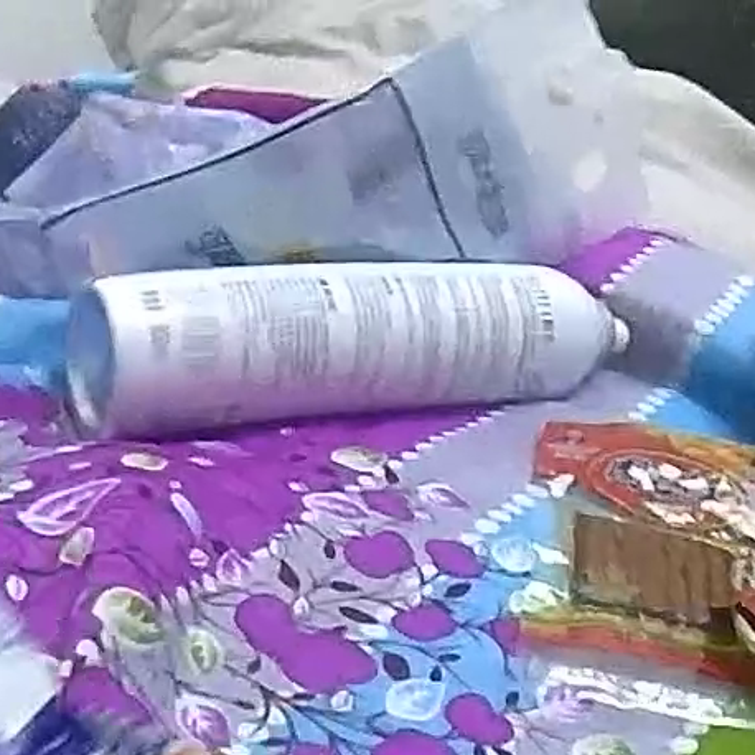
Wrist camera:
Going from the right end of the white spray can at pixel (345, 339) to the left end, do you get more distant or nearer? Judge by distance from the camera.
nearer
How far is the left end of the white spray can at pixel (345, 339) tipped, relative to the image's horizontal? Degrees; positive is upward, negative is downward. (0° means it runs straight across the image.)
-3
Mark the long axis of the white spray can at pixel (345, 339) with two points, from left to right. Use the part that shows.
(67, 366) and (625, 336)
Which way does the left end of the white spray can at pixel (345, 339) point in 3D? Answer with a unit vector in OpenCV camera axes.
x=-0.86, y=0.04, z=-0.51
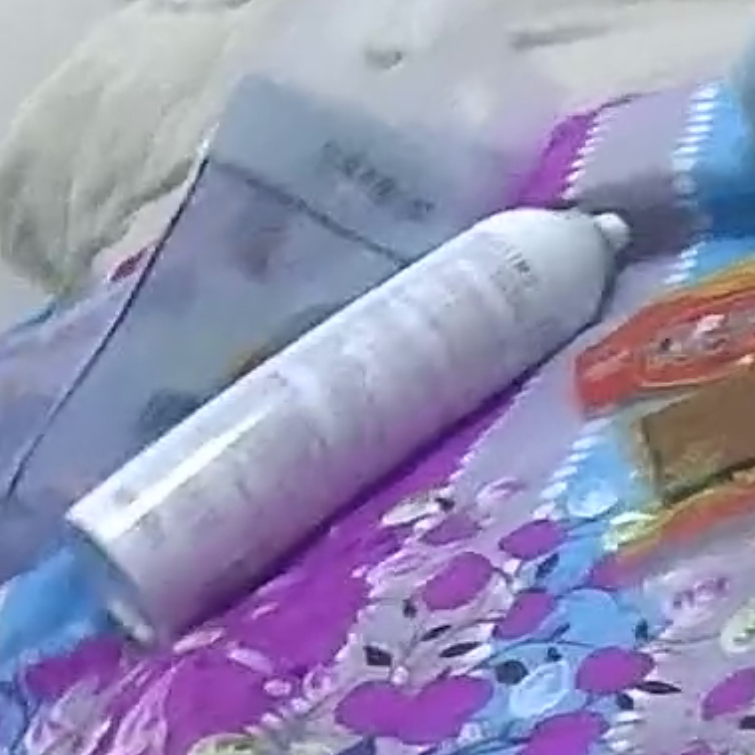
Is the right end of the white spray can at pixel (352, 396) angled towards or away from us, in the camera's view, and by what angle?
away from us by 25 degrees
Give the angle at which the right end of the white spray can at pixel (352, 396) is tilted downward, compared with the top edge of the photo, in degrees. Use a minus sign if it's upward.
-37
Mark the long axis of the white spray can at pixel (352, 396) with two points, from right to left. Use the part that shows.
(617, 213) and (102, 599)
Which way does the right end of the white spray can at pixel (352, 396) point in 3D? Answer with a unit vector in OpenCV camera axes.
x=0.73, y=-0.53, z=0.43
